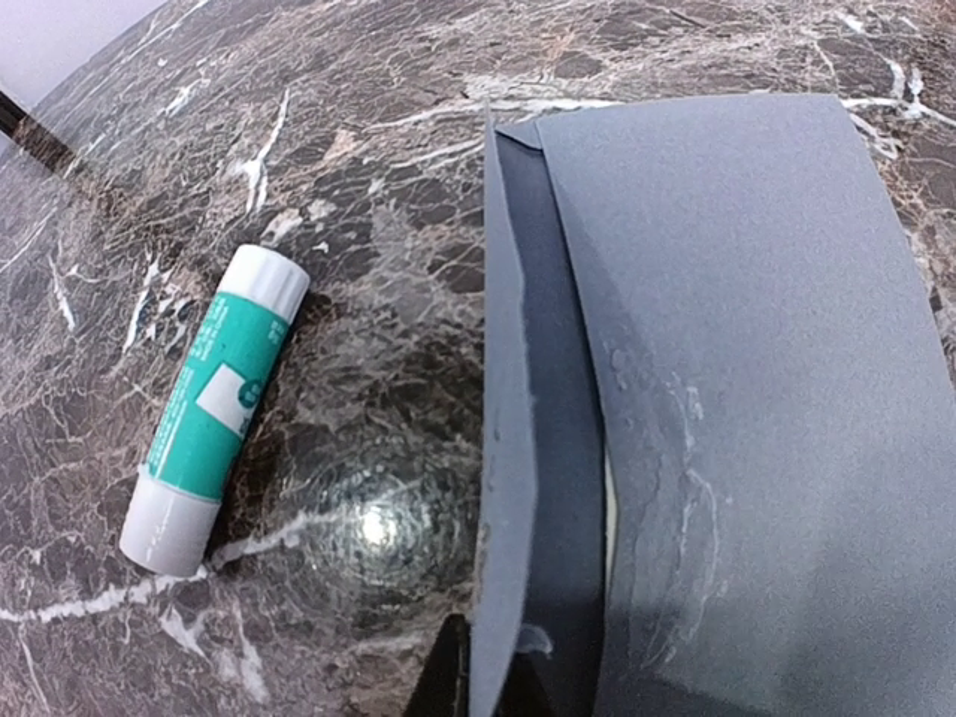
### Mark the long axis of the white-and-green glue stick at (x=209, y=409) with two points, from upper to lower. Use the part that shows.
(x=280, y=254) and (x=153, y=570)

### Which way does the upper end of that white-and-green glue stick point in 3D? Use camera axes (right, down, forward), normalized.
(0.32, -0.91, 0.28)

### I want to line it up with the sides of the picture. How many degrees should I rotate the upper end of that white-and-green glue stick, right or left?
Turn it 22° left.

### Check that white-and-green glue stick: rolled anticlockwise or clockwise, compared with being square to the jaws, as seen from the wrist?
Clockwise.

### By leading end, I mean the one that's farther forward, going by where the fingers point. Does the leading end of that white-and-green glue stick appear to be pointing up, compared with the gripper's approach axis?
Yes.

